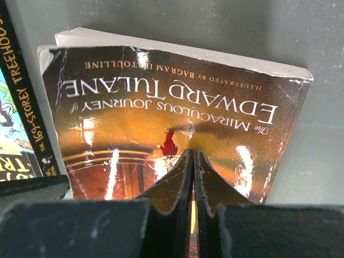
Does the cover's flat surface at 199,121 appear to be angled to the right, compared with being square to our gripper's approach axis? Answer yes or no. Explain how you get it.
Normal (right, down, forward): [-0.30, 0.55, -0.78]
Fingers: [0.07, -0.79, 0.61]
Result: no

